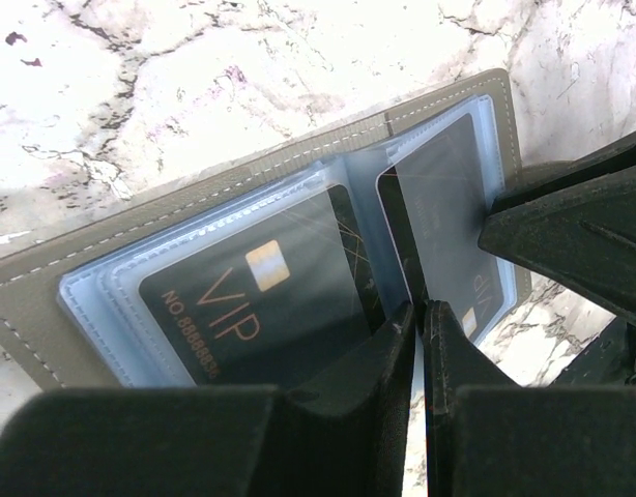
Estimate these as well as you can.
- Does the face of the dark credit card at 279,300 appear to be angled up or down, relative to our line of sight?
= Down.
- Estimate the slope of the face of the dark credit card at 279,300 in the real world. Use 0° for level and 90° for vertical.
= 5°.
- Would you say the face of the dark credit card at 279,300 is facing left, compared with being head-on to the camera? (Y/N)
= N
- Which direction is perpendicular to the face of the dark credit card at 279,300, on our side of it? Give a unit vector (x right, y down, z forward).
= x=0.49, y=0.17, z=-0.85
